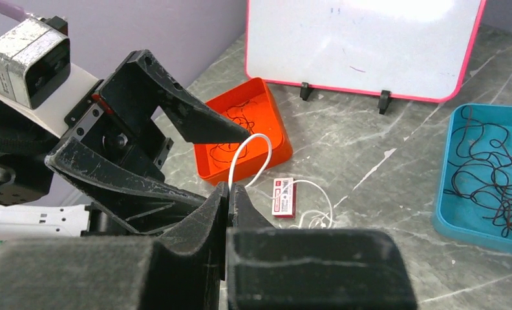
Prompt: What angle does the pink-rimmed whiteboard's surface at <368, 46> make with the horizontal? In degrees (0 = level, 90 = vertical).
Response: 40°

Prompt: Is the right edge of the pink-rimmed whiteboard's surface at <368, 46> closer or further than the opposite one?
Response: closer

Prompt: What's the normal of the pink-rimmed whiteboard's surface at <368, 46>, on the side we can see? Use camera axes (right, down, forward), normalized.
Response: (-0.63, 0.23, -0.75)

